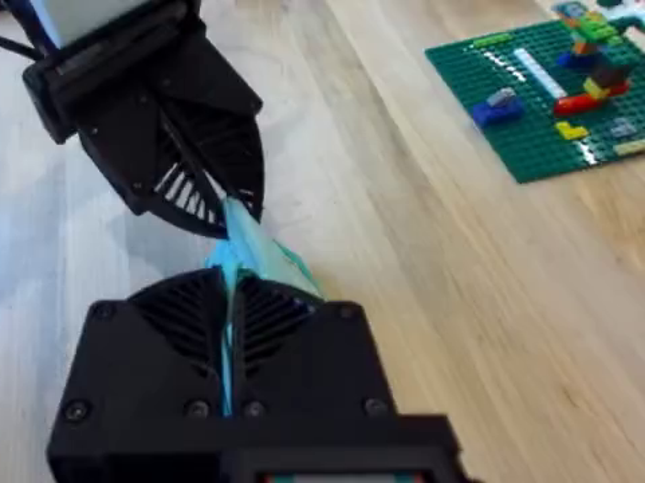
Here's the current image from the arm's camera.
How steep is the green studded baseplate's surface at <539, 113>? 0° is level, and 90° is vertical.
1 degree.

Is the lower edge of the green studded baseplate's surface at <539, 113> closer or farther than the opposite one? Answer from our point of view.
Closer.

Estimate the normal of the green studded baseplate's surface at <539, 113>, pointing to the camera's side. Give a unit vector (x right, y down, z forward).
x=0.02, y=-0.54, z=-0.84

